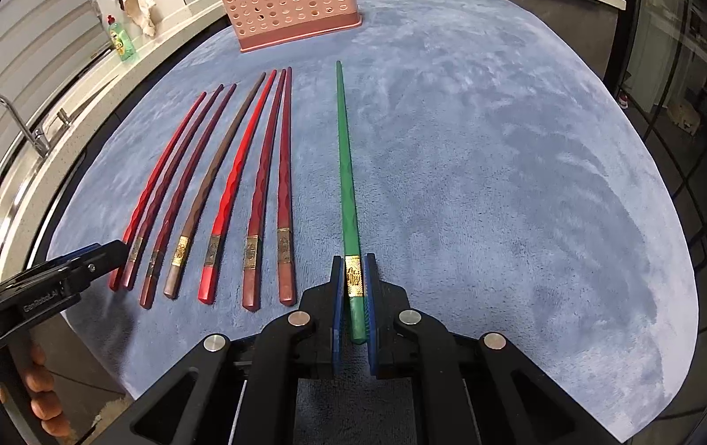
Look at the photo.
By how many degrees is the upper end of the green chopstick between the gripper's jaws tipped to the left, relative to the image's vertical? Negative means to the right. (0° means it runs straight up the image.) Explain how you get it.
Ends: upper (338, 61); lower (360, 344)
Result: 5
